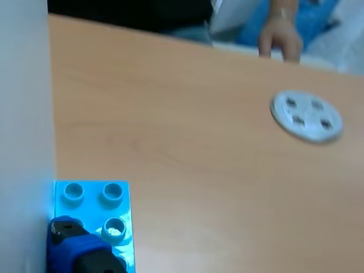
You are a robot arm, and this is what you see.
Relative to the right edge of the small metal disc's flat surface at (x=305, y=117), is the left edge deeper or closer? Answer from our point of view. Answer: Closer.
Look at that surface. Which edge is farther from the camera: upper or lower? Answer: Upper.
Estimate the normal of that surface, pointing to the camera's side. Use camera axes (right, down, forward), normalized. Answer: x=0.33, y=-0.68, z=-0.65
